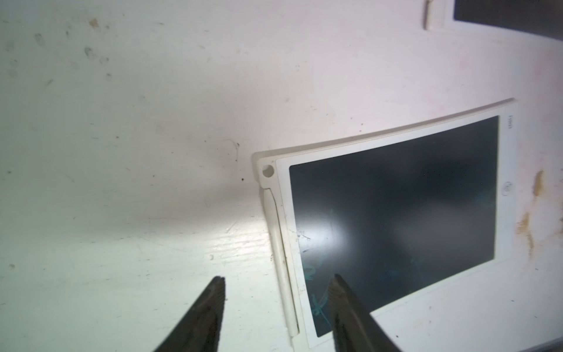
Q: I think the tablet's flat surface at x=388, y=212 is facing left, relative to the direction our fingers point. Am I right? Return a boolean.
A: False
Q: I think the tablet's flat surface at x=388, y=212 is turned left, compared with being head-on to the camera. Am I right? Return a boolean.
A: False
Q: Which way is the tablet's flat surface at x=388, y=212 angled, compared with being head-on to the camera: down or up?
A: Down.
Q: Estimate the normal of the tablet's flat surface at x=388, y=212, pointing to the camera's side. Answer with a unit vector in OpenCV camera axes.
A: (0.24, 0.17, -0.96)
